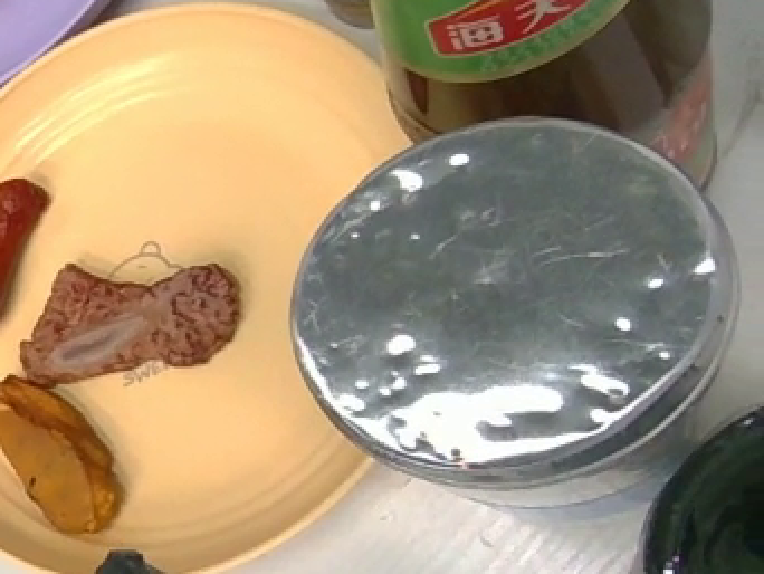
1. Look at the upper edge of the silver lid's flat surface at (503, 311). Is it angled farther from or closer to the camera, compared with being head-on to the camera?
Farther.
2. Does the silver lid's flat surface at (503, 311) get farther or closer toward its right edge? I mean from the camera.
Closer.
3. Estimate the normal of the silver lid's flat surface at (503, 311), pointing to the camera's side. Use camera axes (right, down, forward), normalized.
(-0.23, -0.22, -0.95)
